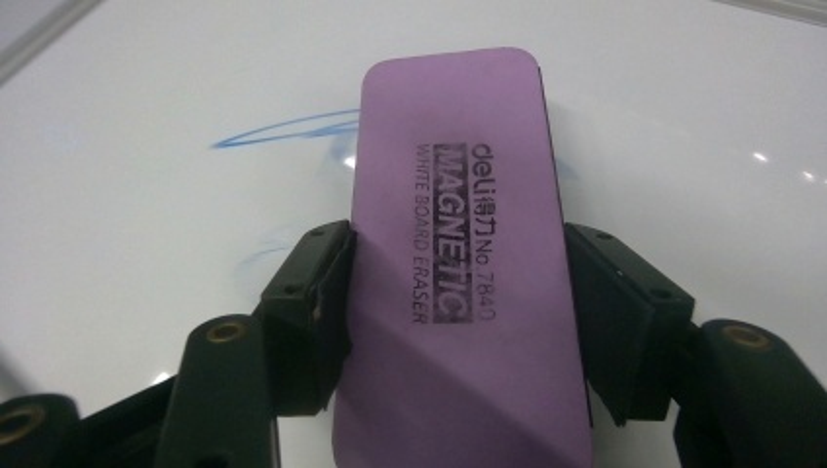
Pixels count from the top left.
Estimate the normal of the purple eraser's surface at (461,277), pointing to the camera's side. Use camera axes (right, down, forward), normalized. (-0.14, -0.35, -0.92)
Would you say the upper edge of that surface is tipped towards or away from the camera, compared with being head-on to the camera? away
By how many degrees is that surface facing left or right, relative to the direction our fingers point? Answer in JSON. {"direction": "left", "degrees": 11}
